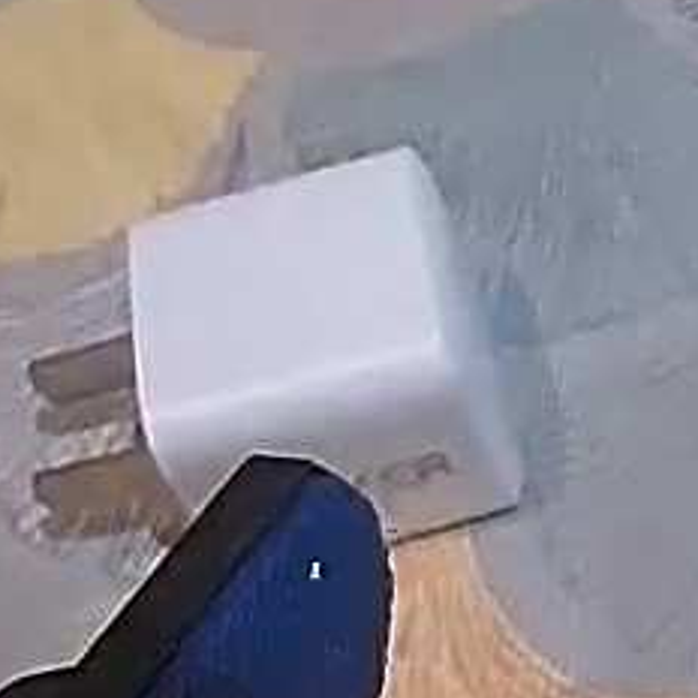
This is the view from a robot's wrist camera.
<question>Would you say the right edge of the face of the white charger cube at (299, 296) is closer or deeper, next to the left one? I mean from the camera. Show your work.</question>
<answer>Normal (right, down, forward): x=-0.28, y=-0.54, z=-0.79
Result: closer</answer>
